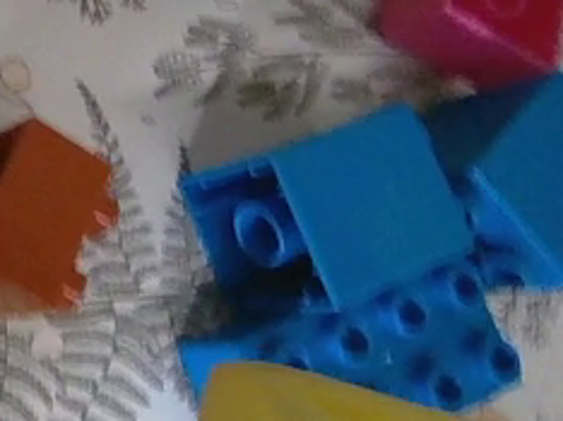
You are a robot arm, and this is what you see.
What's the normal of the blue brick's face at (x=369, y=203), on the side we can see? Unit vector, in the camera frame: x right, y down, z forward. x=0.63, y=-0.16, z=-0.76
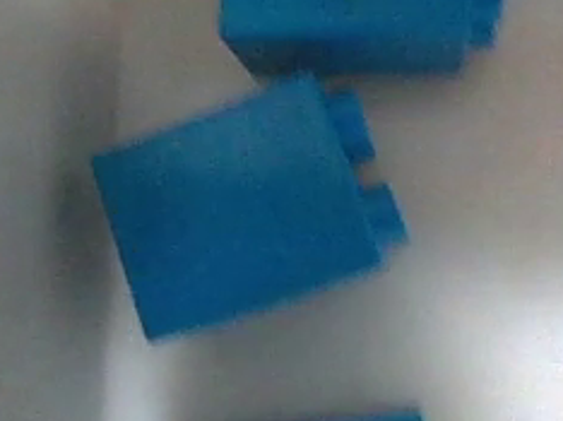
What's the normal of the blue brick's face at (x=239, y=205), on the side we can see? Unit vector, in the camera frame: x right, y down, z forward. x=-0.11, y=-0.04, z=-0.99
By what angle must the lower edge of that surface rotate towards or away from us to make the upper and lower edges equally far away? Turn it 3 degrees away from us
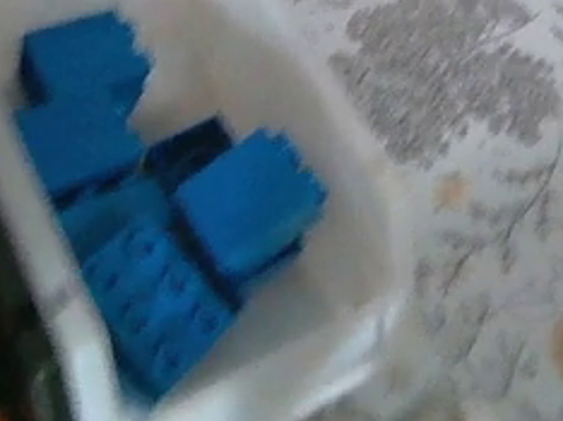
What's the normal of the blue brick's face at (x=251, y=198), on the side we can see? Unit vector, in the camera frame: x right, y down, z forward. x=0.00, y=-0.19, z=-0.98
